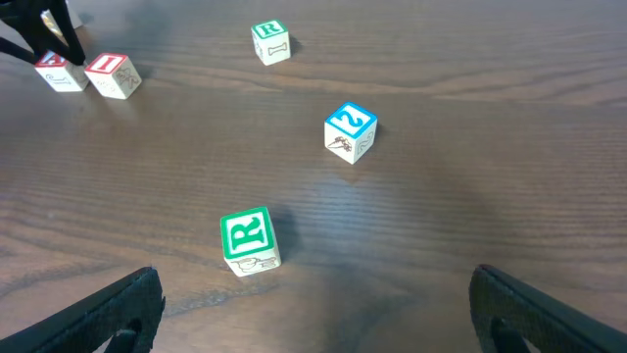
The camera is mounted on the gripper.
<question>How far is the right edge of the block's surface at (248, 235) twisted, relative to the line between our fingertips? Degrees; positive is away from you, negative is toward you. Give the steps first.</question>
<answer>Normal (right, down, forward): x=-0.05, y=-0.56, z=-0.83
Line between the fingertips: x=1.00, y=0.01, z=0.00
Result: -3</answer>
